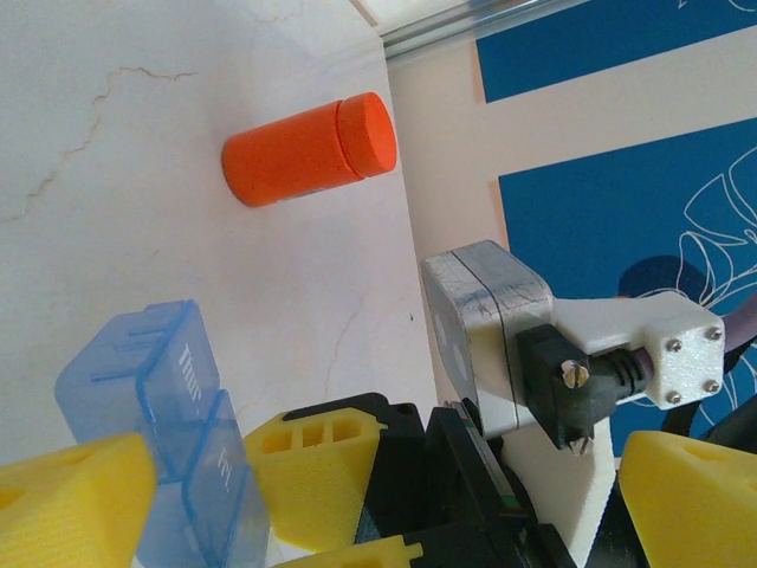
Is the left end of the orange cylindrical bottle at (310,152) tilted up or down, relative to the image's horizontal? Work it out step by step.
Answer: Ends: left (226,178); right (393,127)
Result: Down.
